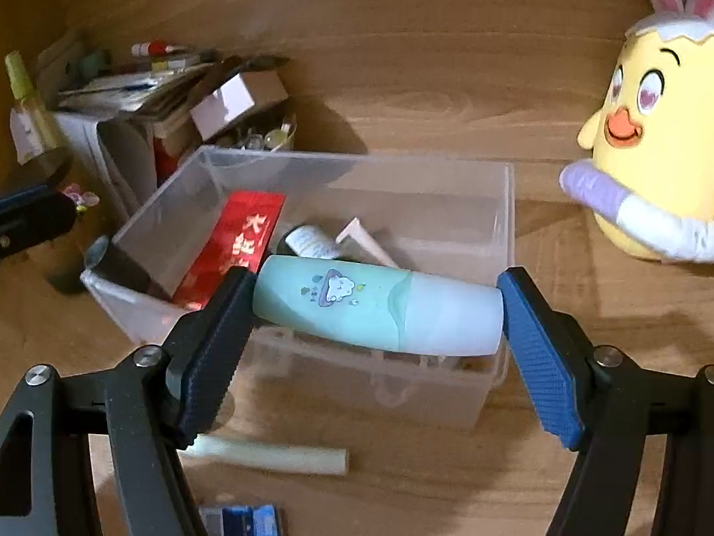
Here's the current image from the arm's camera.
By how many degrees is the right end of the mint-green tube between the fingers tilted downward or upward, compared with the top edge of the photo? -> down by 11°
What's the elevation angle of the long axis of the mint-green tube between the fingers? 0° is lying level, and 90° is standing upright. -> 8°
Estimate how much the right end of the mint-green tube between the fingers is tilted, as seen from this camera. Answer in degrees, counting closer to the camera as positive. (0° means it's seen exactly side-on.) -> 7
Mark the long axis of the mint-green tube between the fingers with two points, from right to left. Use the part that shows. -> x=502, y=328 and x=256, y=279
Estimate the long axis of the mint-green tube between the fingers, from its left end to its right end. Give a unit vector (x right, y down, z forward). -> (0.96, 0.19, -0.19)
